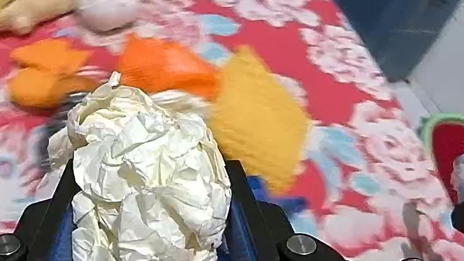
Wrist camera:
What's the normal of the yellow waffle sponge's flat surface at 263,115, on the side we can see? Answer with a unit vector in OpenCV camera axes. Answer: x=0.68, y=-0.36, z=-0.64
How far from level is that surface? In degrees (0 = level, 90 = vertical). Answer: 24 degrees
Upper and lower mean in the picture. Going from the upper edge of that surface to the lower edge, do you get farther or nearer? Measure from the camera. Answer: nearer
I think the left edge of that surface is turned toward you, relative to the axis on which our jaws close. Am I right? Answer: yes
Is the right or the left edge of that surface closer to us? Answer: the left edge
